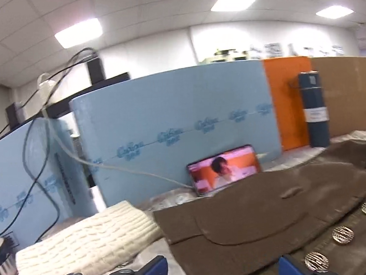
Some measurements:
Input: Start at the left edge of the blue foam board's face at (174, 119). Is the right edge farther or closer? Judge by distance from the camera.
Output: Farther.
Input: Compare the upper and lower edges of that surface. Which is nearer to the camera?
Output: Lower.
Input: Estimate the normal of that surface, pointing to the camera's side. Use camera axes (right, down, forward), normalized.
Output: [0.38, -0.09, -0.92]
